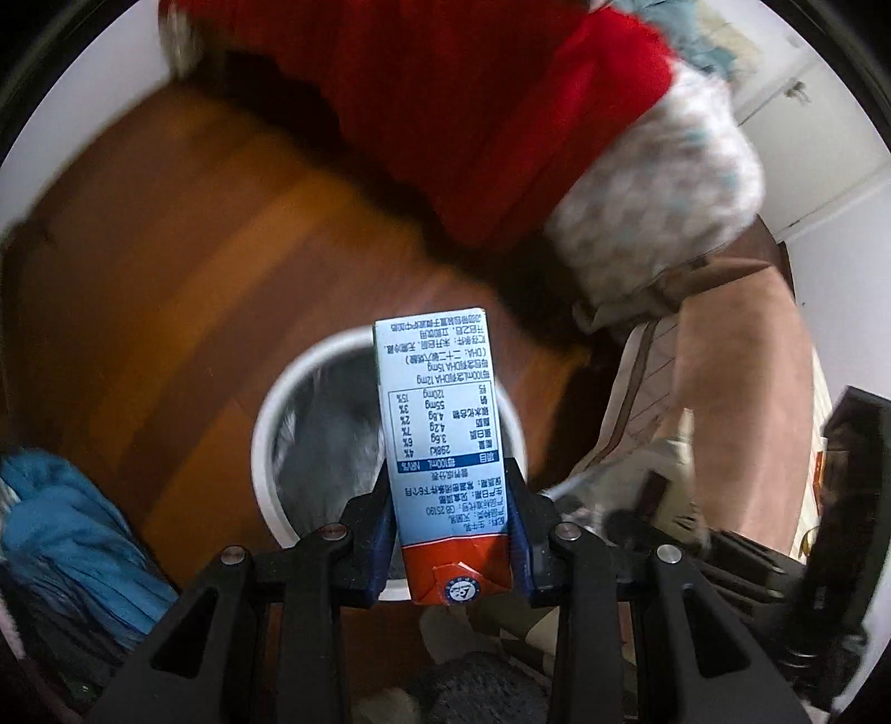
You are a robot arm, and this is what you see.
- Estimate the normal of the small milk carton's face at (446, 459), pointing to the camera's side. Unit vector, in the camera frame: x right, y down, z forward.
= (0.10, -0.10, -0.99)
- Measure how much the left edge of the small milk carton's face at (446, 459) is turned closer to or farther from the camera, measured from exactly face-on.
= Closer by 6°
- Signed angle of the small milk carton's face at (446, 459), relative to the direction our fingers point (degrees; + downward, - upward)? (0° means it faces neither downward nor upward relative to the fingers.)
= -19
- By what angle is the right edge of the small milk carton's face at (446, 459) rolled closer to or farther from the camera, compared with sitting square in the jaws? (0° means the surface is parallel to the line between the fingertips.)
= Farther by 6°
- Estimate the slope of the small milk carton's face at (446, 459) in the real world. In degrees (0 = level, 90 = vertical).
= 12°
